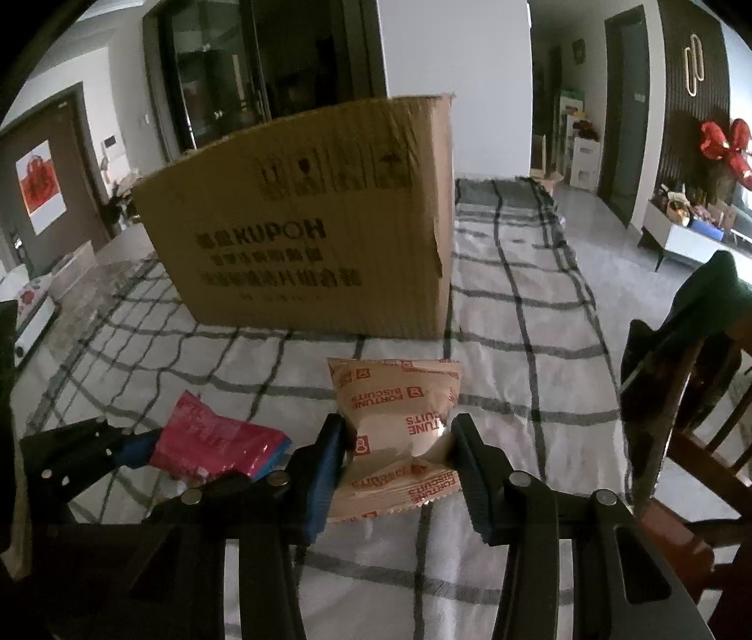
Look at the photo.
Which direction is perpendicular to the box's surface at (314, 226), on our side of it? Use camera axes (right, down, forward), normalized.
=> (-0.23, 0.70, -0.68)
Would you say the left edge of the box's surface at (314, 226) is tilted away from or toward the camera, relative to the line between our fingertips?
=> Away.
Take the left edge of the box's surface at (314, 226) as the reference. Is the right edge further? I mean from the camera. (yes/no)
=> No.
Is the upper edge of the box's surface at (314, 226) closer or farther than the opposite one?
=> Closer.
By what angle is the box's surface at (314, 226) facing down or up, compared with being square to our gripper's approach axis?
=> Down by 34°.
